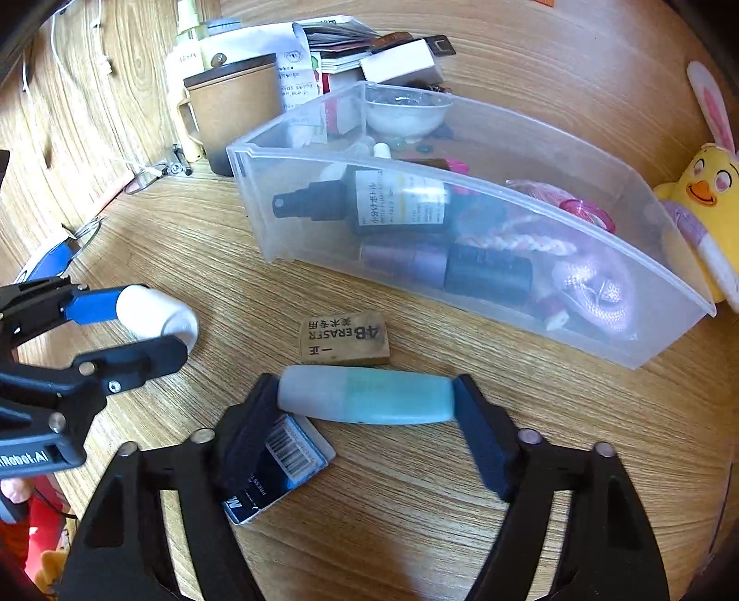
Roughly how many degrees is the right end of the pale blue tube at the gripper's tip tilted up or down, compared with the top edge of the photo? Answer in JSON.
{"direction": "down", "degrees": 4}
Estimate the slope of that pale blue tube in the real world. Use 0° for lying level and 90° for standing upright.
1 deg.
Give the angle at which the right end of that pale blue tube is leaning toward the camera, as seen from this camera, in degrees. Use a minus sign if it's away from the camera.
0
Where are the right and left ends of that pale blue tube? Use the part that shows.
[454, 400] and [278, 387]
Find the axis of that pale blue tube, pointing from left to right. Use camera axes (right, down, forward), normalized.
[1.00, 0.07, -0.02]
